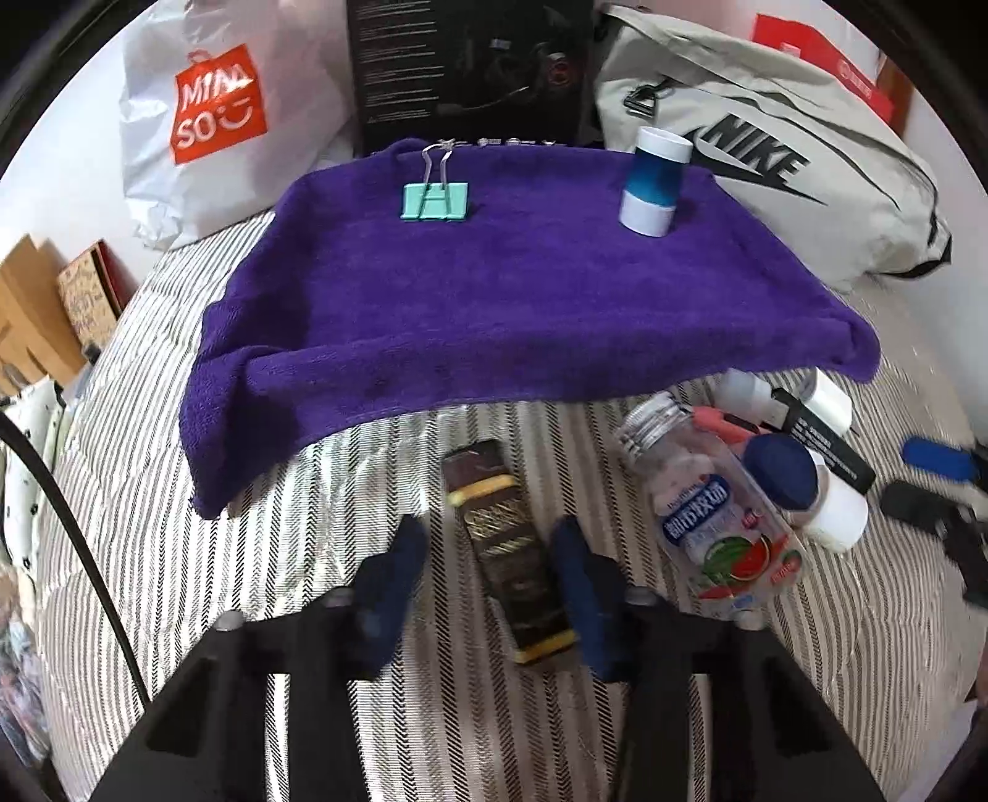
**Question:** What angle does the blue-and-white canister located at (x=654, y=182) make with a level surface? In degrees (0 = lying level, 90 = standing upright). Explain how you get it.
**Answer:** Ends: lower (x=640, y=233); upper (x=667, y=131)
Axis, upper to lower (right, down, forward): (-0.03, 0.58, 0.81)
Up: (0.00, -0.56, -0.83)
Result: 87 degrees

